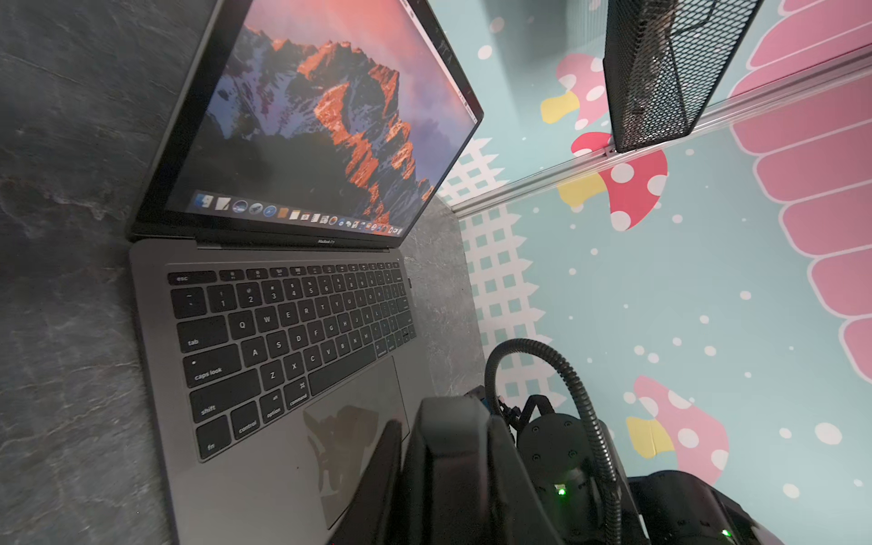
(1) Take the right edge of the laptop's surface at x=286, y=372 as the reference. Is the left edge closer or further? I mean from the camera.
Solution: Closer
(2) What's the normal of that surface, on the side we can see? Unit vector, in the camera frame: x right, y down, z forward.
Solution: x=0.90, y=-0.23, z=-0.37
